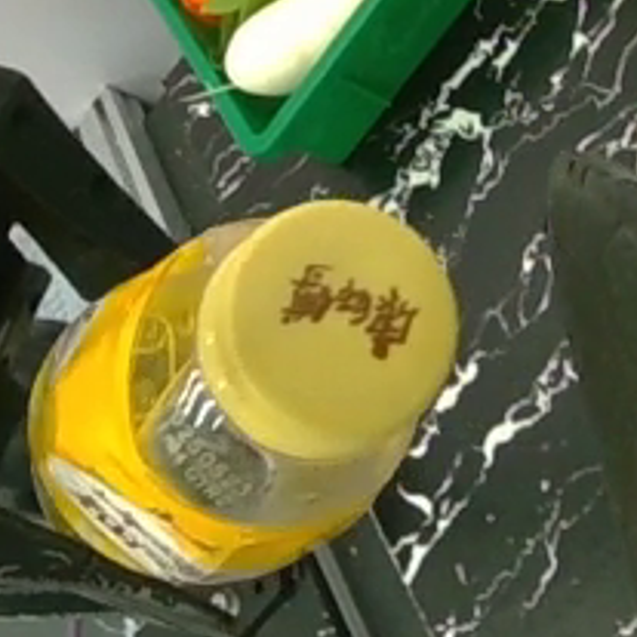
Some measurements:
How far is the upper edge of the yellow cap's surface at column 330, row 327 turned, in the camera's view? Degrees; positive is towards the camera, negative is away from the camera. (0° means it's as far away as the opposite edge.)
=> -4
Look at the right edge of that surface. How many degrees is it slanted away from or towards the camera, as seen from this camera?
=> 15 degrees away.
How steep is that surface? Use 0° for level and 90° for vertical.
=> 60 degrees.
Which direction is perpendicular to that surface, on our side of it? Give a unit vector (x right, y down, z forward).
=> (0.24, -0.07, -0.97)
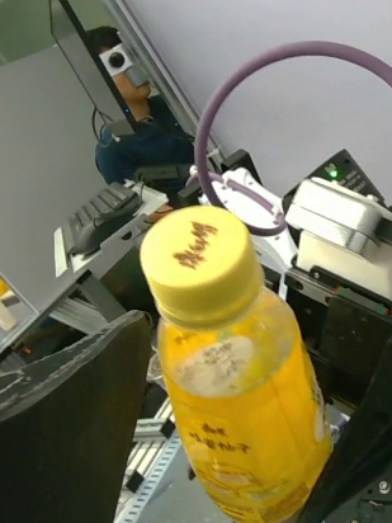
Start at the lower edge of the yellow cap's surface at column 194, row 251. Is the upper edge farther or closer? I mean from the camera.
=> Farther.
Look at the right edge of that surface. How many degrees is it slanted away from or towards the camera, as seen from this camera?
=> 15 degrees towards.
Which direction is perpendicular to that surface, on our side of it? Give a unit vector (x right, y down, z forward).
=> (-0.20, -0.60, -0.77)
